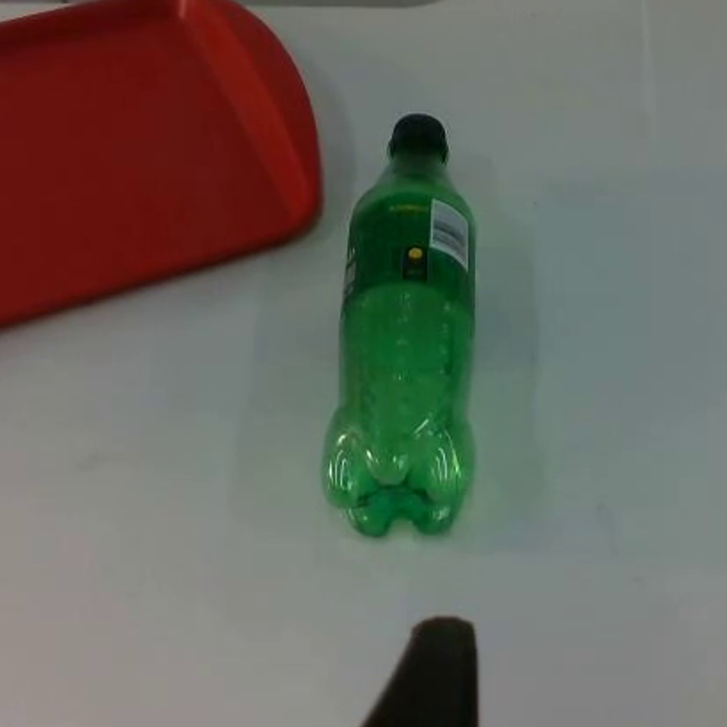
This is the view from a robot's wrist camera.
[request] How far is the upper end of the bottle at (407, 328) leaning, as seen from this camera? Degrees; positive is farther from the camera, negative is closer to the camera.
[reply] 39
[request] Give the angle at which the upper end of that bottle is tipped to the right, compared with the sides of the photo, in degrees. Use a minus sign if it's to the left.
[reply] 4
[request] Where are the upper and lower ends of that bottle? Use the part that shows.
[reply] (420, 115) and (394, 536)
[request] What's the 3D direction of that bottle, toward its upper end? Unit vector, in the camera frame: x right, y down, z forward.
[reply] (0.07, -0.81, 0.58)
